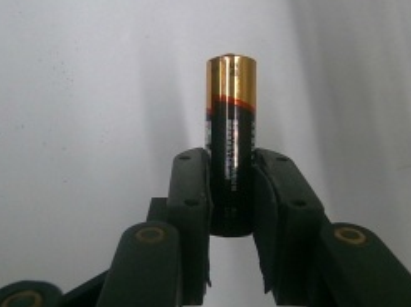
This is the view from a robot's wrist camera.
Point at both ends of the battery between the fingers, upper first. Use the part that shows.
(x=230, y=55) and (x=231, y=236)
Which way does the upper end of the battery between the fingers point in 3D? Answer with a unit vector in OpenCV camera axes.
(-0.02, -0.99, -0.13)
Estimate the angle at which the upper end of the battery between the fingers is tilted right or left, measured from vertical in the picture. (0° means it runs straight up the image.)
0°.
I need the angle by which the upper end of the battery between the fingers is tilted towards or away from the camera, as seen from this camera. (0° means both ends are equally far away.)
7° towards.
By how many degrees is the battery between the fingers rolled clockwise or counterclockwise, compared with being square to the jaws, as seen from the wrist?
2° counterclockwise.
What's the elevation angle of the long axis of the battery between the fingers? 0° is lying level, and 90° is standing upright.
8°.
